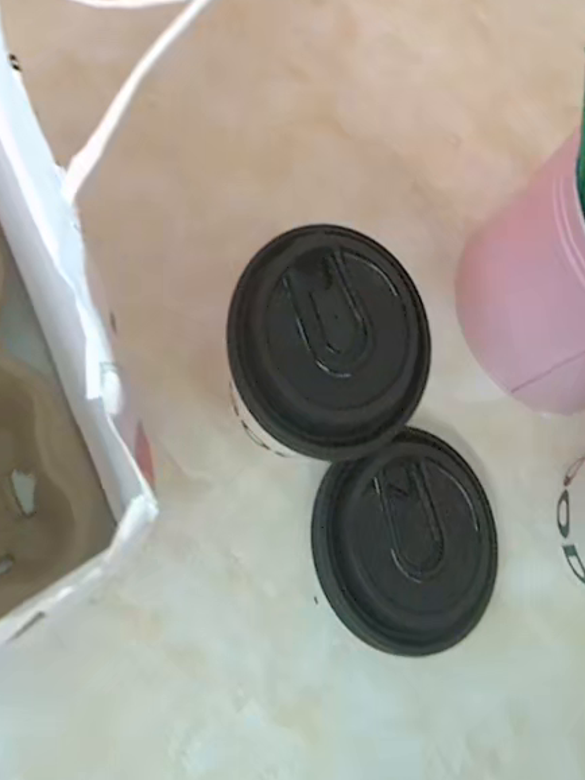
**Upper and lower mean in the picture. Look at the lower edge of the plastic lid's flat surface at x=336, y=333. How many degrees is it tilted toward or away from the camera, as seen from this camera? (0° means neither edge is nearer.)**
toward by 11 degrees

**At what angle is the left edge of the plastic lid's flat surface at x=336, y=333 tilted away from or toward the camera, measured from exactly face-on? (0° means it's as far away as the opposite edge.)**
toward by 14 degrees

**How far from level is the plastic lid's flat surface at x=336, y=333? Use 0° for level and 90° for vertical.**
3 degrees

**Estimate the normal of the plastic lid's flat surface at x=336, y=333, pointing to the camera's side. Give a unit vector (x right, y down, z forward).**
x=0.19, y=-0.14, z=-0.97

